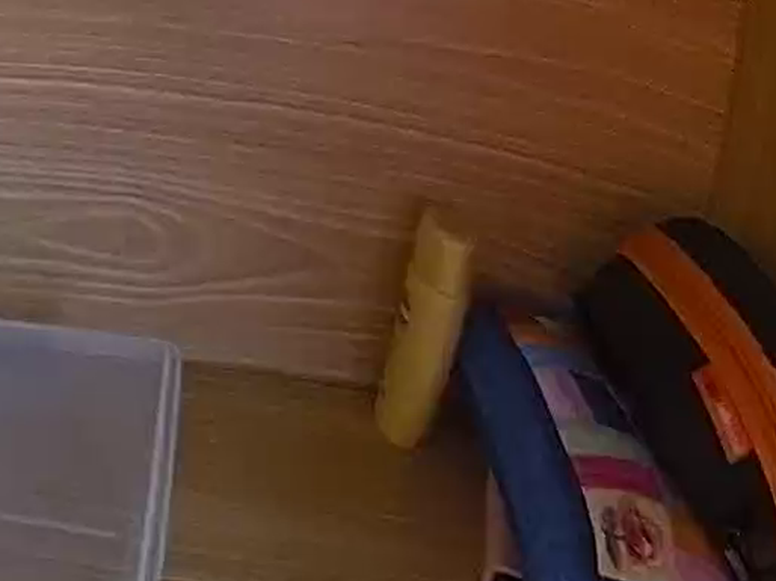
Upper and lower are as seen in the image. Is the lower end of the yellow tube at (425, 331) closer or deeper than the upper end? Deeper
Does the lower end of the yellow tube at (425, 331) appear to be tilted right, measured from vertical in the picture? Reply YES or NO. NO
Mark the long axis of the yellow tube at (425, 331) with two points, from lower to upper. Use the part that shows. (393, 448) and (451, 213)
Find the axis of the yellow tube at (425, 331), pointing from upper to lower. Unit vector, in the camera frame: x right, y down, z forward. [-0.22, 0.90, 0.38]
